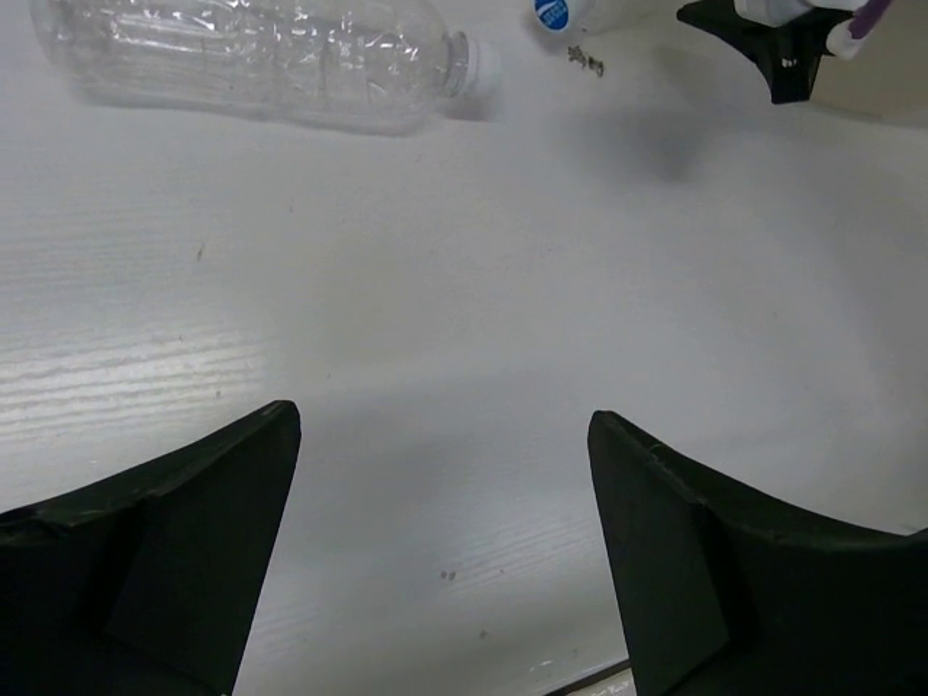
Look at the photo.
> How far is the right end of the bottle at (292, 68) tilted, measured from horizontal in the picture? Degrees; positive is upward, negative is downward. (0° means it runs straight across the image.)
-4
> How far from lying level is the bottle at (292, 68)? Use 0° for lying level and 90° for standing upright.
7 degrees
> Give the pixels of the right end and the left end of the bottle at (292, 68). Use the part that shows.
(498, 81) and (41, 51)
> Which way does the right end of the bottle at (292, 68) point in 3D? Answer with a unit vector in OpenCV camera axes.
x=0.96, y=-0.06, z=0.27
